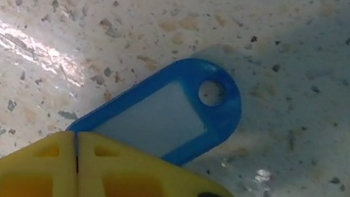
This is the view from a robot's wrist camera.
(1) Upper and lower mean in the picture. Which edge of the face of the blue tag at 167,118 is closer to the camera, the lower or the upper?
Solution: the upper edge
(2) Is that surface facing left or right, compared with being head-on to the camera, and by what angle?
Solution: right by 1 degree
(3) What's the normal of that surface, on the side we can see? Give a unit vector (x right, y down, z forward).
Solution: [0.03, 0.22, -0.97]
